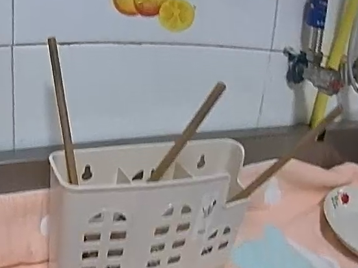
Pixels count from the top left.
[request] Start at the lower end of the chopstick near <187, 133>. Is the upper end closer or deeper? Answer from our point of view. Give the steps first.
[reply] Ends: upper <223, 82>; lower <150, 183>
Axis, lower to upper (right, down, forward): (0.58, -0.79, -0.20)
Result: Closer.
